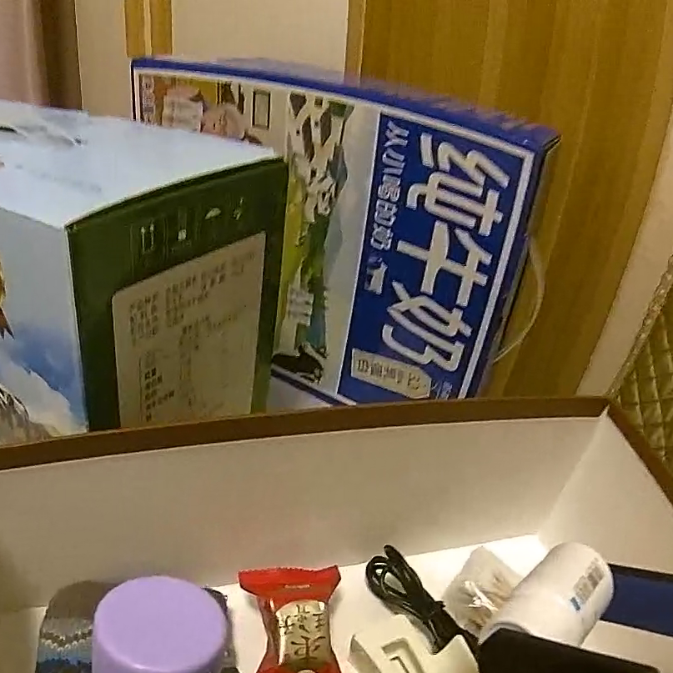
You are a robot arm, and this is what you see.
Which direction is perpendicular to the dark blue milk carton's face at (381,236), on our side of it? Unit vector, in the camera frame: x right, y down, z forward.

x=-0.47, y=0.39, z=-0.80

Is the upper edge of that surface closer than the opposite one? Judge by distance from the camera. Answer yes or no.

yes

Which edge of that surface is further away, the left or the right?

left

